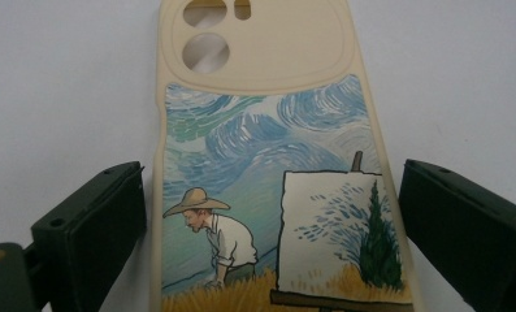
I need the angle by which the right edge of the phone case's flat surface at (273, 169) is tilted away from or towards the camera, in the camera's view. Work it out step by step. Normal (right, down, forward): (0.07, -0.34, -0.94)
Result: away from the camera by 8 deg
